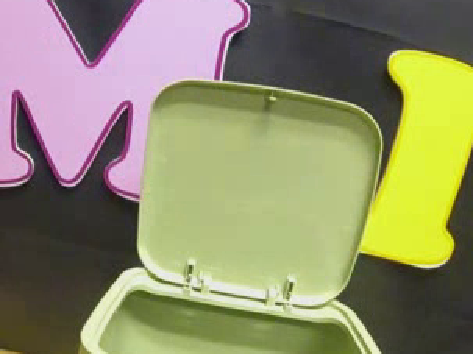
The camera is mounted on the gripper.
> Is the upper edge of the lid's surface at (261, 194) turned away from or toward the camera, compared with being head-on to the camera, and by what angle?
10° toward
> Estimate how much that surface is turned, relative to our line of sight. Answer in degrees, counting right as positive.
3
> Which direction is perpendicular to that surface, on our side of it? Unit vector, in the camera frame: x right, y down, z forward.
[0.00, 0.14, -0.99]
